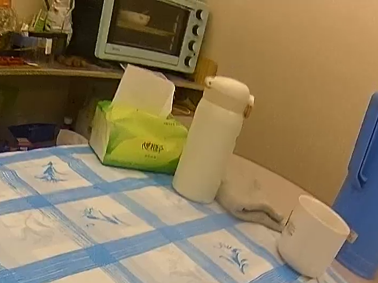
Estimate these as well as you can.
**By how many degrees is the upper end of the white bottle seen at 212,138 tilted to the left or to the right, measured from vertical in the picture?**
To the right by 19°

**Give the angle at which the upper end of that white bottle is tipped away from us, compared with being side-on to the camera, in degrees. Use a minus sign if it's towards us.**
-14

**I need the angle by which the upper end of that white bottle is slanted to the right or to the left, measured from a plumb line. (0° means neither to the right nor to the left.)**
0°

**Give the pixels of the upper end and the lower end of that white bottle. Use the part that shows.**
232,78 and 189,199

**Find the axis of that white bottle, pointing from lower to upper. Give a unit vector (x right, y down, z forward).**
(0.33, -0.91, -0.26)

